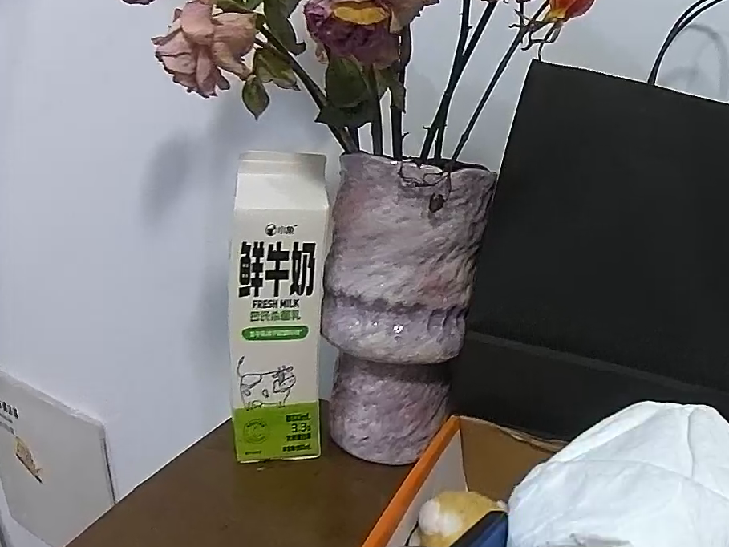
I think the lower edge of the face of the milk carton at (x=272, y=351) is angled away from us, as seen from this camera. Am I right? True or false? True.
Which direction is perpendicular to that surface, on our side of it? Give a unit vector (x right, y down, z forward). [0.20, 0.22, -0.95]
